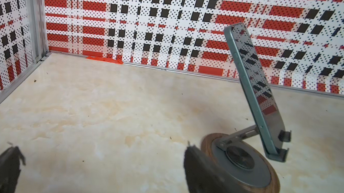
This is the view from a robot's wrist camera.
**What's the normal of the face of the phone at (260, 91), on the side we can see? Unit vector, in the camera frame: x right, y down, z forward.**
x=0.82, y=-0.11, z=-0.57

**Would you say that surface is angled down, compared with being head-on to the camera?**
no

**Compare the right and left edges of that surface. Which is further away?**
right

